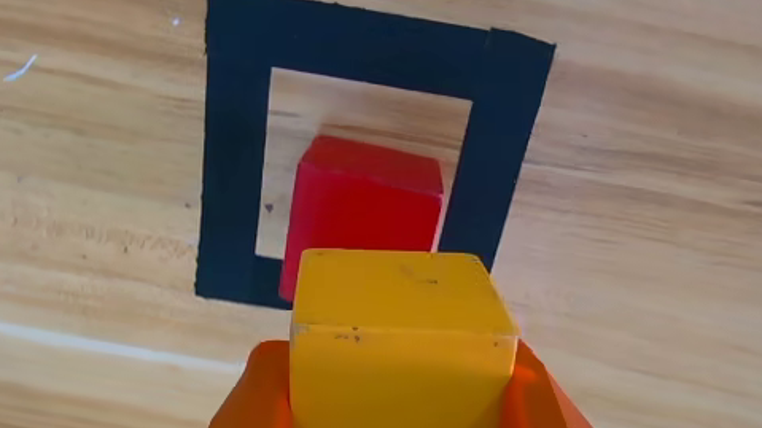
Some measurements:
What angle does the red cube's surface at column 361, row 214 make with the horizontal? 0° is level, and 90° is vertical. 1°
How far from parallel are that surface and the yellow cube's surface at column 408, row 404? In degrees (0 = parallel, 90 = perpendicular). 7°
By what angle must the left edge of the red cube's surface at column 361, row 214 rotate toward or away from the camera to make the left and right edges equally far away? turn it 5° toward the camera
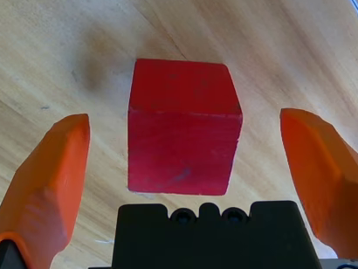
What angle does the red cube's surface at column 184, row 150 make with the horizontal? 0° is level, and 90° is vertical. 1°
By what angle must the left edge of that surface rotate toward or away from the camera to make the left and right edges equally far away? turn it 4° away from the camera
